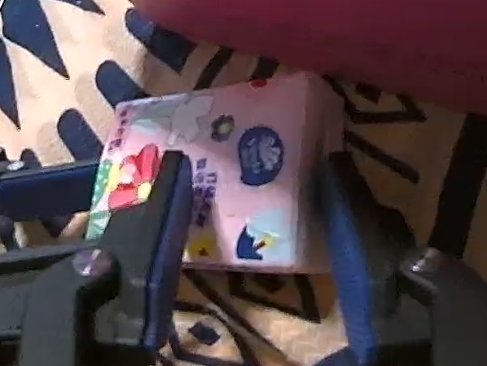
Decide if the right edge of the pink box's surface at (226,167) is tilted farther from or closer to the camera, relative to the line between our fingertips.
Closer

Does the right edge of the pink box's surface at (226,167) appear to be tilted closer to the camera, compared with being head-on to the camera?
Yes

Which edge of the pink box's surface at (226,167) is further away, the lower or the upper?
Upper

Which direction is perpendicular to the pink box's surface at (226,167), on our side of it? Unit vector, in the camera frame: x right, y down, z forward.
x=-0.56, y=-0.19, z=-0.80

